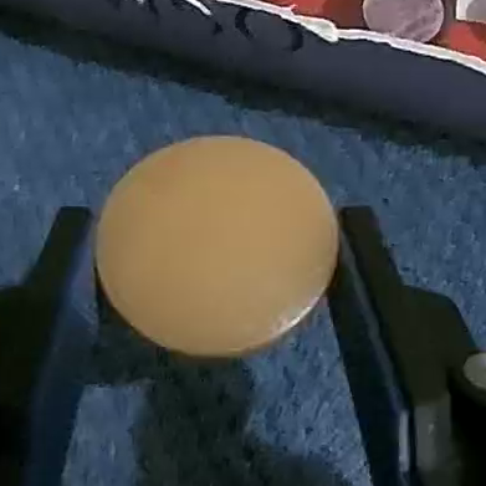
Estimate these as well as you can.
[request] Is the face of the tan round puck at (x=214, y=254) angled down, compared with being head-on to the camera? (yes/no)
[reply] No
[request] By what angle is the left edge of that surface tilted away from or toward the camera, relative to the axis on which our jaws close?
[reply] Away by 4°
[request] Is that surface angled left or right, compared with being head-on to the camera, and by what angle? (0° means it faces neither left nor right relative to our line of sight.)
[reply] Left by 4°
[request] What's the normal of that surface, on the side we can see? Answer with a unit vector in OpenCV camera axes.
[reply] [-0.03, -0.34, -0.94]
